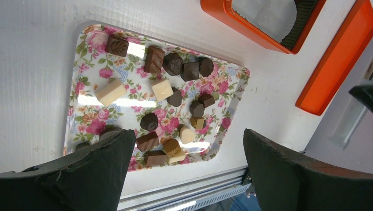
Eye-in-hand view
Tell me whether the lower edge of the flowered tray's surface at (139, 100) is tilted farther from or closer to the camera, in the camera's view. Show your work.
Normal (right, down, forward): (0.51, 0.42, -0.75)
Result: farther
